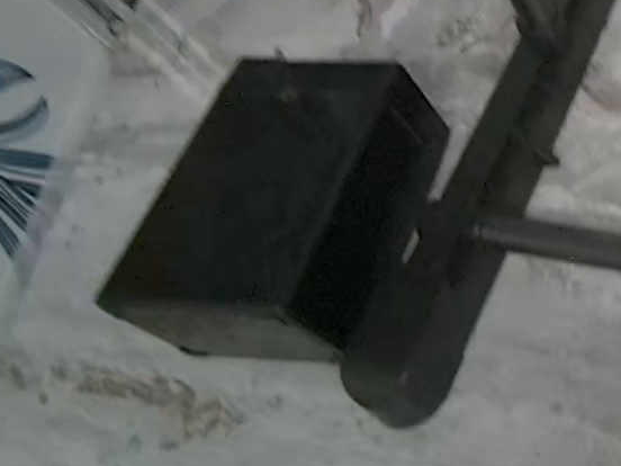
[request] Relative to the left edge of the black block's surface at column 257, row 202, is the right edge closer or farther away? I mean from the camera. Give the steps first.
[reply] Normal (right, down, forward): [-0.55, -0.48, -0.69]
Result: Closer
